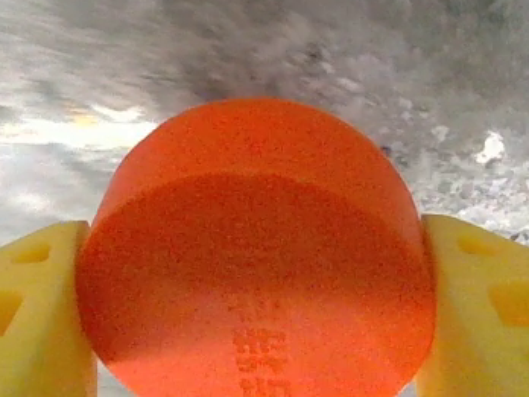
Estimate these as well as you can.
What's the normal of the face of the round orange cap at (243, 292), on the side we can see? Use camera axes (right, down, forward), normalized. [-0.03, 0.54, -0.84]
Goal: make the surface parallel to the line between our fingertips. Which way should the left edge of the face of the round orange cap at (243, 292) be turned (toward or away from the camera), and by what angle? Turn it toward the camera by 3°
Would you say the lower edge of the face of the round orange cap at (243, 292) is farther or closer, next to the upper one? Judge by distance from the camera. Farther
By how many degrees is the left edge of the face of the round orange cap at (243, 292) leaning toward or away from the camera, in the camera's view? Away by 5°
